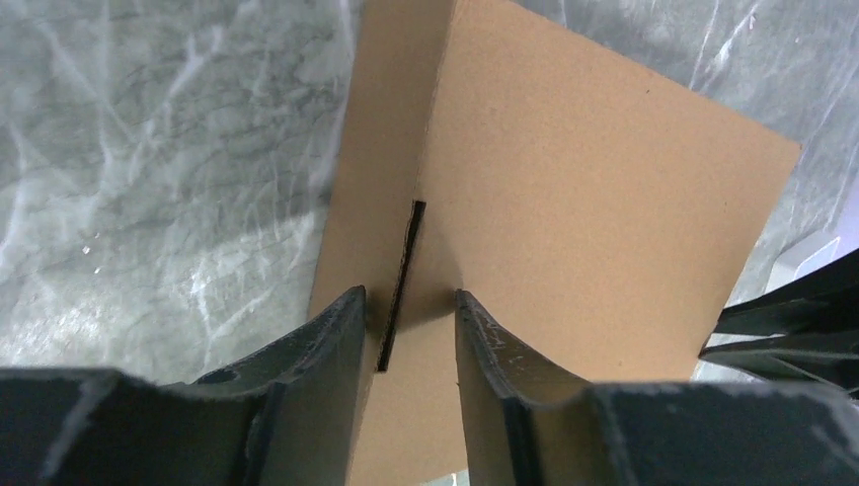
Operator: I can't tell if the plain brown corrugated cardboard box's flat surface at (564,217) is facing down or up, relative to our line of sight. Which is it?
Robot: down
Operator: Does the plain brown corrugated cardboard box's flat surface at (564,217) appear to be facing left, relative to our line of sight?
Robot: no
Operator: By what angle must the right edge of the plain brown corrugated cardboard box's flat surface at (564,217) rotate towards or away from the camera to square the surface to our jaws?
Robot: turn it towards the camera by 32 deg
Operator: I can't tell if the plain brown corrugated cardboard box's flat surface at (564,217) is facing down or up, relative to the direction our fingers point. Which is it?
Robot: up
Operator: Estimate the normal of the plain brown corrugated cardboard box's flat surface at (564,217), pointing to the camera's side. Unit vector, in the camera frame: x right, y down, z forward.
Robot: x=0.53, y=0.34, z=-0.78
